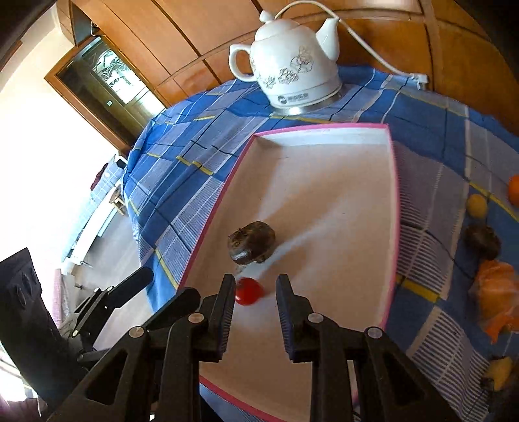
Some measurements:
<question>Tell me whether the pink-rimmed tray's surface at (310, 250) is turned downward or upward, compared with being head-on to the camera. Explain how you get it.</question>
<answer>Normal (right, down, forward): (-0.44, -0.52, -0.73)
Result: Up.</answer>
